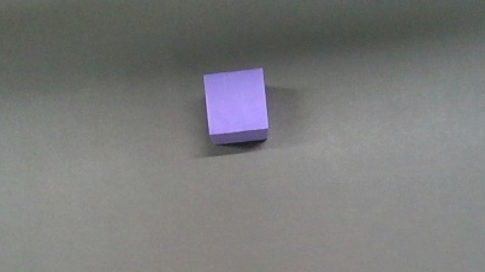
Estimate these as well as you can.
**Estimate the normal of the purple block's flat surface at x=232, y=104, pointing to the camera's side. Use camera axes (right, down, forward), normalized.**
(-0.05, -0.10, -0.99)

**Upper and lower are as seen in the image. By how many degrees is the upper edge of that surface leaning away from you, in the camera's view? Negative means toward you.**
9

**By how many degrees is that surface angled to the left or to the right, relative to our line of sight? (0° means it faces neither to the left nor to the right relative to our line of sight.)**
4° to the left

